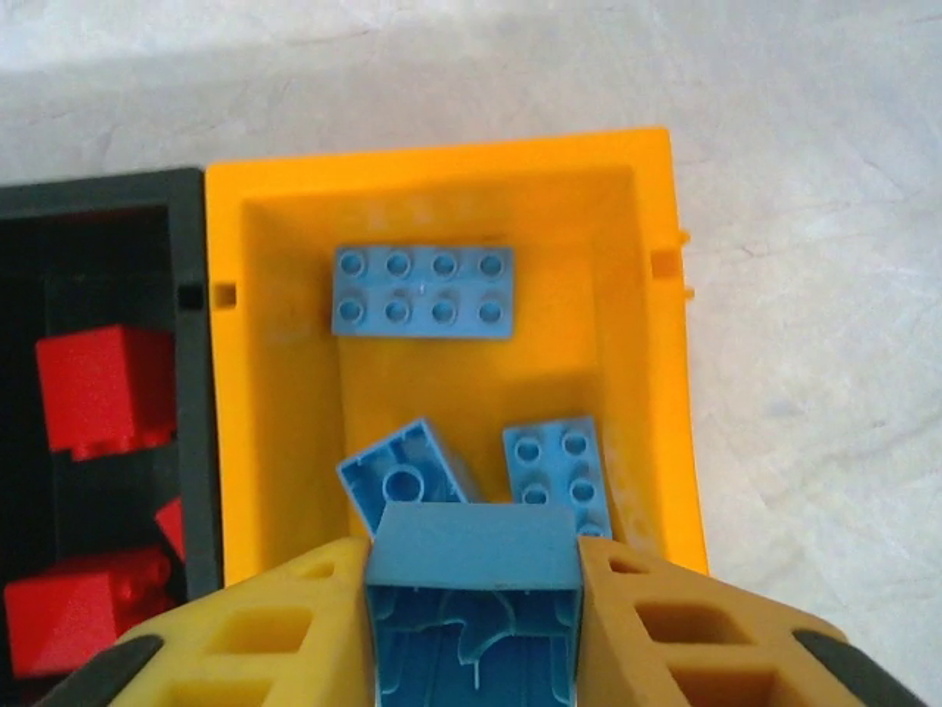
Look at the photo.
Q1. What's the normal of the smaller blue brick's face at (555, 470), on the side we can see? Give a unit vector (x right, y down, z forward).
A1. (-0.12, -0.01, -0.99)

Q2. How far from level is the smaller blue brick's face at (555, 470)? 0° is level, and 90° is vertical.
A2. 3 degrees.

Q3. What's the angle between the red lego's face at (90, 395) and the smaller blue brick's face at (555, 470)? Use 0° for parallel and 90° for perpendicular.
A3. 4 degrees.

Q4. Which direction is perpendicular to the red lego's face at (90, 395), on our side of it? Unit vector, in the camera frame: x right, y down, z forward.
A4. (-0.04, -0.02, -1.00)

